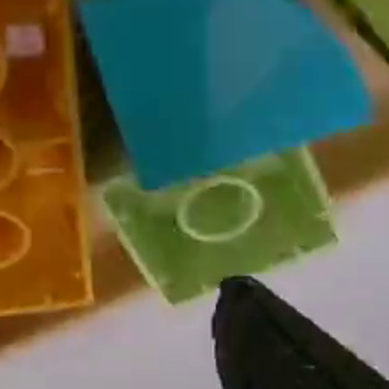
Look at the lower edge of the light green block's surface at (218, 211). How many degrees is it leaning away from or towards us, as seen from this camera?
away from us by 39°
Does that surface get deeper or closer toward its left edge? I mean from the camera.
closer
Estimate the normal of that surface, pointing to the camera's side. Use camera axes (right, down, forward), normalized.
x=0.27, y=0.59, z=-0.76
